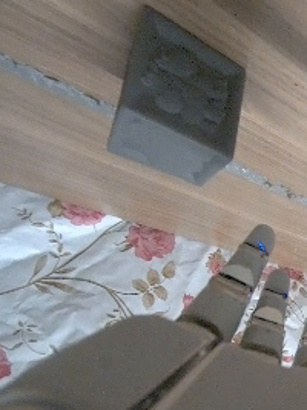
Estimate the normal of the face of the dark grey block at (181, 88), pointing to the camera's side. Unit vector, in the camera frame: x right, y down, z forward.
(0.21, -0.21, -0.95)

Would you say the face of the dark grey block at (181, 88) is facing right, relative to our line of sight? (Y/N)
Y

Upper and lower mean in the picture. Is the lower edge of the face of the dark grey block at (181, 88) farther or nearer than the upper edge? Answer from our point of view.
nearer

